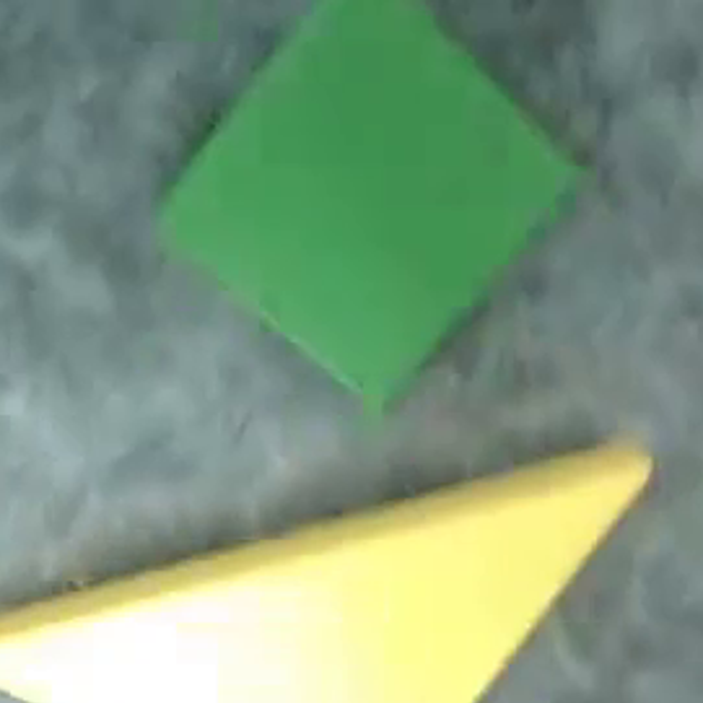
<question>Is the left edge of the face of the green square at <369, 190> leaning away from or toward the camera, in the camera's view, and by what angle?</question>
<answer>6 degrees toward.</answer>
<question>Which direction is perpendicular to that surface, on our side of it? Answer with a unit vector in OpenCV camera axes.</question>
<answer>x=0.09, y=0.22, z=-0.97</answer>
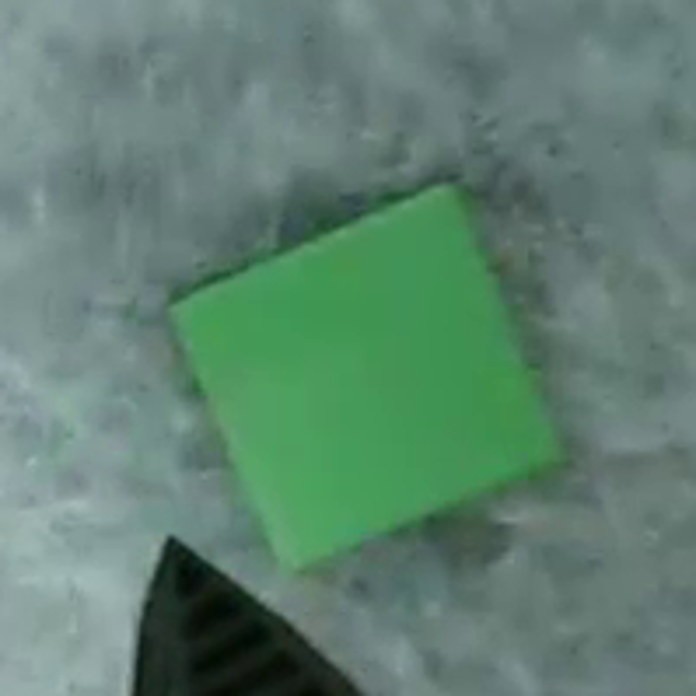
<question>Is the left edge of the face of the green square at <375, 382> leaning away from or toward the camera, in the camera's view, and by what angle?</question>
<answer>14 degrees toward.</answer>
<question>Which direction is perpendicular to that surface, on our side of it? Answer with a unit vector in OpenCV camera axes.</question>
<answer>x=0.23, y=0.05, z=-0.97</answer>
